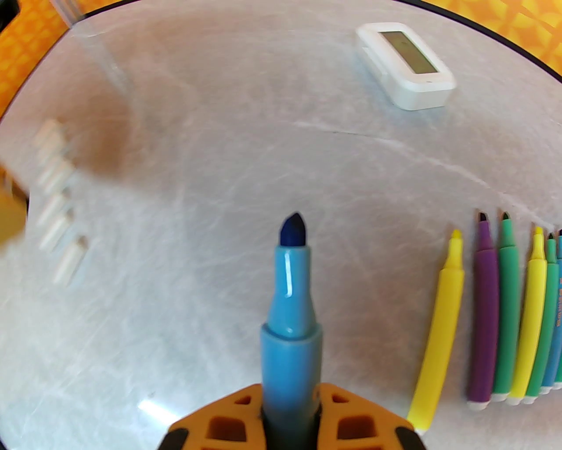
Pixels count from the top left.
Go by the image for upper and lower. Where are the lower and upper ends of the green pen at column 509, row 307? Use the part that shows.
column 499, row 401 and column 504, row 212
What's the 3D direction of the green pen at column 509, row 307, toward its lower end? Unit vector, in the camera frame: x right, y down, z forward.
x=-0.12, y=0.94, z=-0.32
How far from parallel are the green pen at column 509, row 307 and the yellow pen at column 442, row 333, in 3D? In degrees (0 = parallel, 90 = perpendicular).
8 degrees.
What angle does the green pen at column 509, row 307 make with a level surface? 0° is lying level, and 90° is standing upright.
2 degrees.
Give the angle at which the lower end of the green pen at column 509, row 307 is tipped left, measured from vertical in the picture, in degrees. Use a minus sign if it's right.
2
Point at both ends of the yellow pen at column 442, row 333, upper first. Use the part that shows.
column 456, row 229 and column 414, row 433
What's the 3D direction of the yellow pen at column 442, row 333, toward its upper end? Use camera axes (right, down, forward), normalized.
x=0.25, y=-0.92, z=0.29
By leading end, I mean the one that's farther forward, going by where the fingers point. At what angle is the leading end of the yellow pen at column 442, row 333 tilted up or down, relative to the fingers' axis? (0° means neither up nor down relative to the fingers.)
48 degrees up.
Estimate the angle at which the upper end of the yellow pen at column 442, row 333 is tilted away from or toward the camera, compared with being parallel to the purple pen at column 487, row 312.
4 degrees away.
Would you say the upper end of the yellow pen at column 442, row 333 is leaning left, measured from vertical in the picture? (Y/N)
N
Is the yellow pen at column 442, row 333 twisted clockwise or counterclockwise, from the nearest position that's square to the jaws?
Clockwise.
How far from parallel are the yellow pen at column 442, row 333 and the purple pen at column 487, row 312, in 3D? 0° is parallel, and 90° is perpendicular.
9 degrees.
